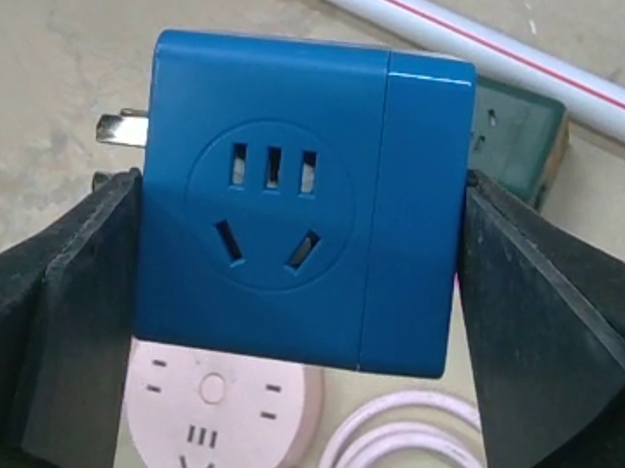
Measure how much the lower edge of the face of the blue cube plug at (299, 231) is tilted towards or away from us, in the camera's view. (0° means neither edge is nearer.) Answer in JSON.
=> {"direction": "away", "degrees": 13}
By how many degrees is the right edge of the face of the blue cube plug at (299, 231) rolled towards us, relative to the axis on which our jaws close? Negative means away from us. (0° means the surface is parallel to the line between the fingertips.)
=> 5
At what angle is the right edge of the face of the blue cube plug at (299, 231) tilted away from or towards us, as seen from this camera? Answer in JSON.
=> {"direction": "towards", "degrees": 6}
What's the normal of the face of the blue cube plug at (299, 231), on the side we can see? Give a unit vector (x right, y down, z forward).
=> x=-0.08, y=0.23, z=-0.97
